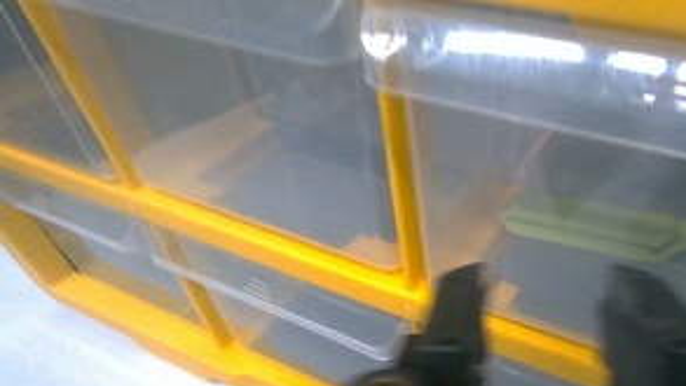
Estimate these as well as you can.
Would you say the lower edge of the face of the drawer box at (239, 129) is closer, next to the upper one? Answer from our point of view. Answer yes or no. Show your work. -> Normal (right, down, forward): [-0.60, 0.50, -0.62]
Result: No
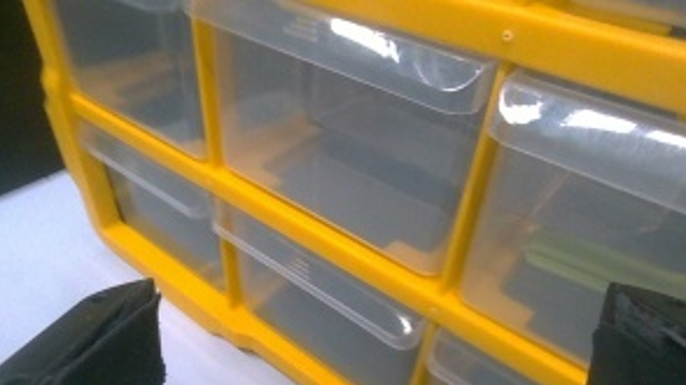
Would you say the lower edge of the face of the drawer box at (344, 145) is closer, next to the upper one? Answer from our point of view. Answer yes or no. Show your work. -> Normal (right, down, forward): [-0.62, 0.41, -0.67]
Result: No
